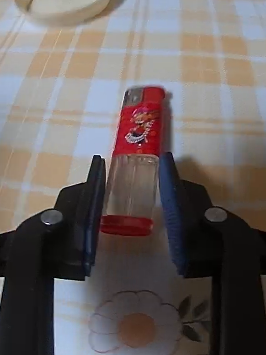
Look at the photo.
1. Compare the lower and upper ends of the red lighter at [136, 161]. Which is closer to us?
The lower end
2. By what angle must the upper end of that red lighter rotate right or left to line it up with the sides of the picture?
Turn it 9 degrees left
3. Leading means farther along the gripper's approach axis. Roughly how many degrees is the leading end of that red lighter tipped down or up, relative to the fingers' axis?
39 degrees up
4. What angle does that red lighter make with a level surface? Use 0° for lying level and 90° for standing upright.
2 degrees
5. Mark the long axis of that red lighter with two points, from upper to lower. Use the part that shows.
[148, 85] and [124, 236]
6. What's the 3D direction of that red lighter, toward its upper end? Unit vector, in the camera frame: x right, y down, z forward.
(0.15, -0.93, 0.33)
